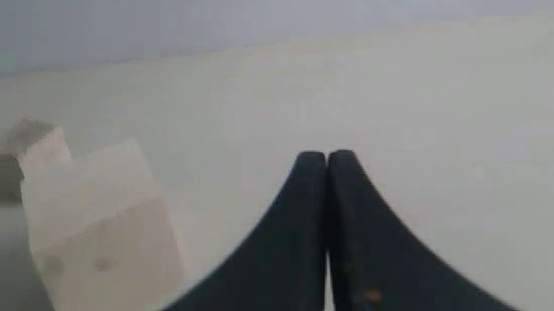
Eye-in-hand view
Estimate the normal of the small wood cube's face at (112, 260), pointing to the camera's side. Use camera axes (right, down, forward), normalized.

x=0.53, y=0.49, z=-0.69

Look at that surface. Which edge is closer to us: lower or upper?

Upper.

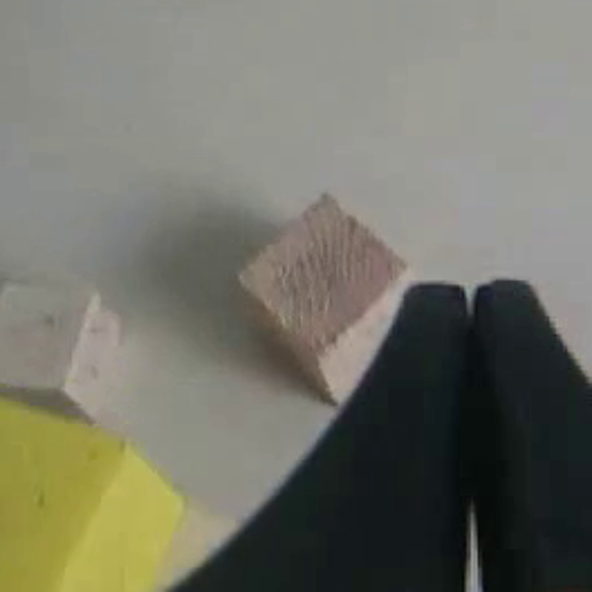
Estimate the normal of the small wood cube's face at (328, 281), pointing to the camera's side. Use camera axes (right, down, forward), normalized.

x=-0.23, y=-0.42, z=-0.88

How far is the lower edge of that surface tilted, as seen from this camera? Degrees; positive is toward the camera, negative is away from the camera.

26

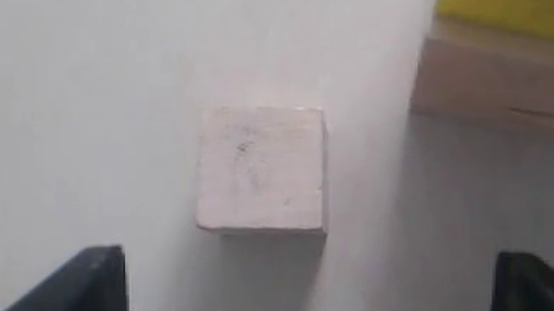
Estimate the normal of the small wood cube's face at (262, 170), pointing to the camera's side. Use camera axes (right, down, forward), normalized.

x=-0.12, y=-0.20, z=-0.97

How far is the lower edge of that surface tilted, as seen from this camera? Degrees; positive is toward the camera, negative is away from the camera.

10

